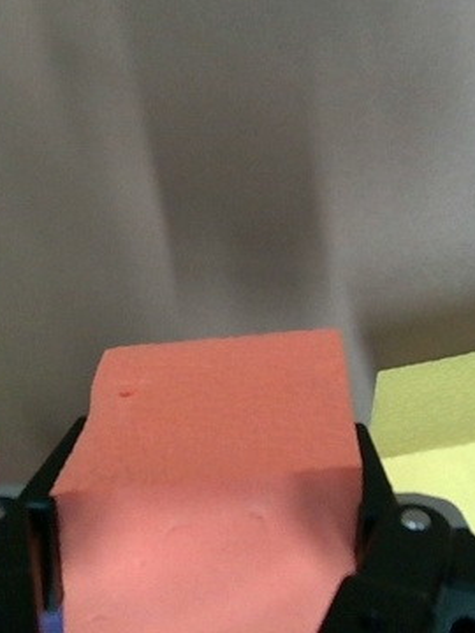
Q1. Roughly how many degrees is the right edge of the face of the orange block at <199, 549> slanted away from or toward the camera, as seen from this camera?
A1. 3° toward the camera

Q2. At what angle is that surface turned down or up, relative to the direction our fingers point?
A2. 2° down

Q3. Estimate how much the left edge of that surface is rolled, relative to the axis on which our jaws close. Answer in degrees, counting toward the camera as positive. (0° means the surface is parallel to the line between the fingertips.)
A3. 2

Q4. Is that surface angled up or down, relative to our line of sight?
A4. Down

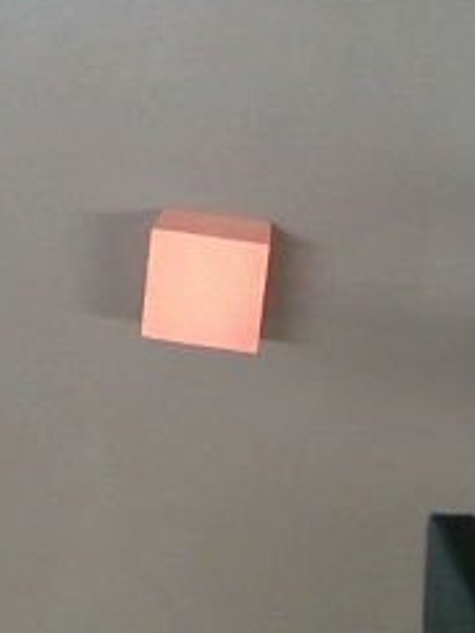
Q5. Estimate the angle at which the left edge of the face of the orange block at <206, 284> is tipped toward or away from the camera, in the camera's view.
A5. 4° away from the camera

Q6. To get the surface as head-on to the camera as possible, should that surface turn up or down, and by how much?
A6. Turn it 15° up

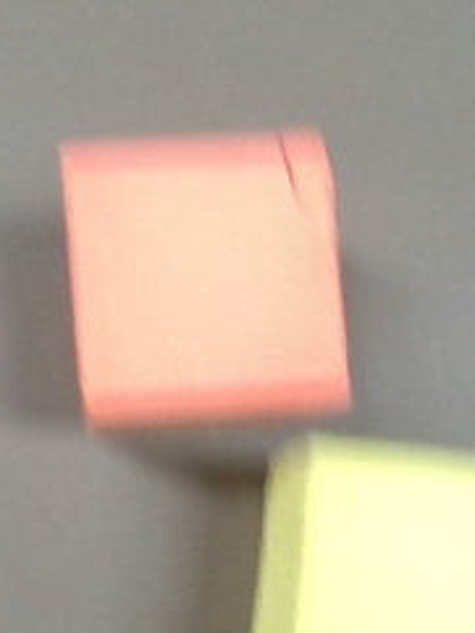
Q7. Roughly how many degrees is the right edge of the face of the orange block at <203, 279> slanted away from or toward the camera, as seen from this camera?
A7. 6° away from the camera

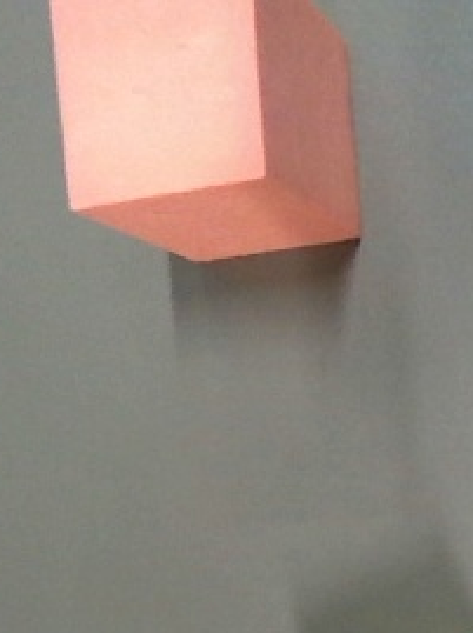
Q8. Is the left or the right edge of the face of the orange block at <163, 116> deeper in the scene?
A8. The left edge

